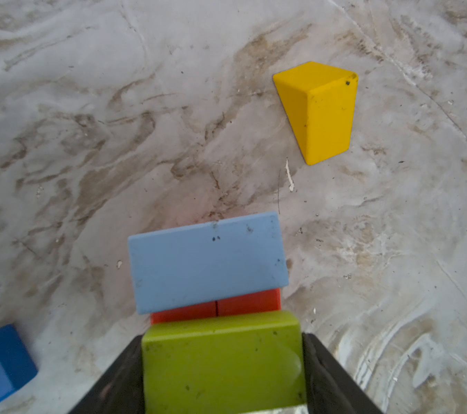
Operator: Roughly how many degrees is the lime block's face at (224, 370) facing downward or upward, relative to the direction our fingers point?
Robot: Up by 28°.
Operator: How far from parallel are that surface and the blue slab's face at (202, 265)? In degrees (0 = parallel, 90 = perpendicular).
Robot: 4°.
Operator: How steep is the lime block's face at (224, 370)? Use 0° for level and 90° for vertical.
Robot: 5°.
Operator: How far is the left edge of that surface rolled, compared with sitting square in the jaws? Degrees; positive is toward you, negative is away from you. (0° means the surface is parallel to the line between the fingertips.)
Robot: -1
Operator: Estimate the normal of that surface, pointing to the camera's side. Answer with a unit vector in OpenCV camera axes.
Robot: [0.02, -0.06, -1.00]
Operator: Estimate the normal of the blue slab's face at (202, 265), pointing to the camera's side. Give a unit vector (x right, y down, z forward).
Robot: [0.08, -0.10, -0.99]
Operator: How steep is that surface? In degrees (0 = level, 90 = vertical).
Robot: 1°.
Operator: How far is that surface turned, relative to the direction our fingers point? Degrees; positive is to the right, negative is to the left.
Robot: 3
